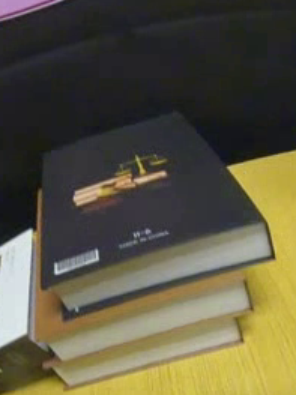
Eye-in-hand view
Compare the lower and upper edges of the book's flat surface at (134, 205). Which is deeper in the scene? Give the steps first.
Normal (right, down, forward): (-0.33, -0.81, -0.49)
Result: upper
